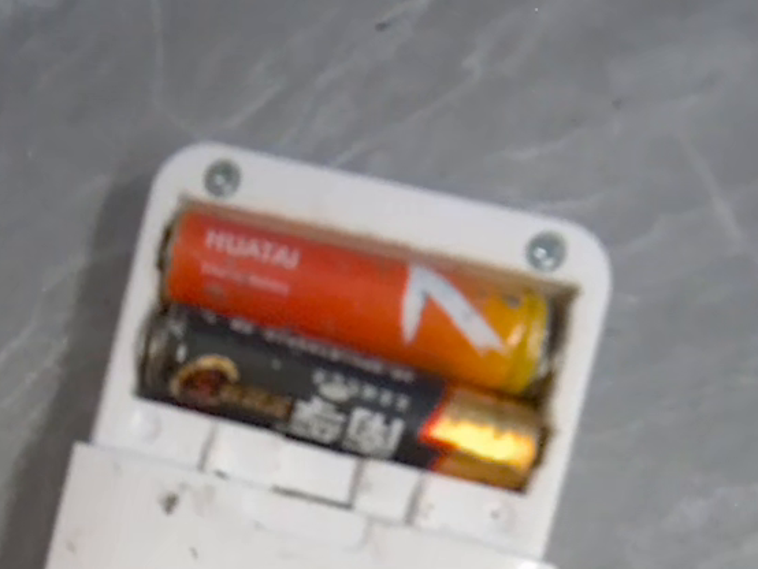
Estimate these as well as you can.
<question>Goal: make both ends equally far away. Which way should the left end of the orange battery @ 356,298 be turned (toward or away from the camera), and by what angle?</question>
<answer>0°</answer>
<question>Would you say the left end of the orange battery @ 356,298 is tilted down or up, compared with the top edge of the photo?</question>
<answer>up</answer>
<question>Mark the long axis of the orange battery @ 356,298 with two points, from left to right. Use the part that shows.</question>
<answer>166,244 and 553,352</answer>
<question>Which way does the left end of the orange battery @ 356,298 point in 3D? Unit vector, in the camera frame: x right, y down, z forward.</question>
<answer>(-0.96, -0.27, -0.02)</answer>
